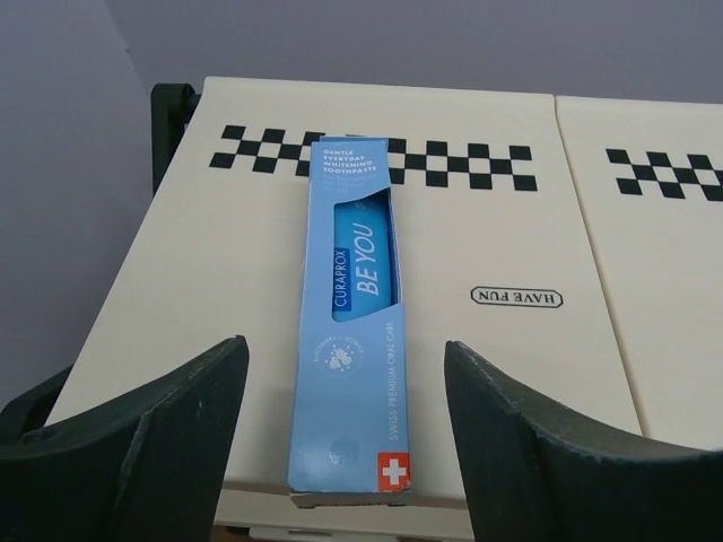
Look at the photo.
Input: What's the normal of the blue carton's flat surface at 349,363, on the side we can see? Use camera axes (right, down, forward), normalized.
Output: (-0.01, -0.59, -0.81)
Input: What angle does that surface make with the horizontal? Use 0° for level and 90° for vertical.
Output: 2 deg
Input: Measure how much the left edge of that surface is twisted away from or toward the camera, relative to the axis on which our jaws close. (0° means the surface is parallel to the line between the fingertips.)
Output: away from the camera by 1 deg
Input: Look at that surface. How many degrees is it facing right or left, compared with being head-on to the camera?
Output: left by 2 deg
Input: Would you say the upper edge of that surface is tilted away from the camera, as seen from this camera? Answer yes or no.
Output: yes
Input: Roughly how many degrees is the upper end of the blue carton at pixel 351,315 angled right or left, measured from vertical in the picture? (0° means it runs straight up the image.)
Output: left by 1 deg
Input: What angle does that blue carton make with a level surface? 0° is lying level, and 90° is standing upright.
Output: 3 deg
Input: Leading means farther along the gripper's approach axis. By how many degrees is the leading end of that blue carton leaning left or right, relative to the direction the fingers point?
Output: left by 1 deg
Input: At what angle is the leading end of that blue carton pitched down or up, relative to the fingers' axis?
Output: up by 5 deg
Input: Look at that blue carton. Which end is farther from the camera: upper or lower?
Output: the upper end
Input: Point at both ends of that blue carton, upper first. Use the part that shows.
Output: 349,137 and 353,506
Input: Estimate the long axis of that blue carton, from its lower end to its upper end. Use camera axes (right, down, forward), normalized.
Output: (-0.02, -0.80, 0.60)
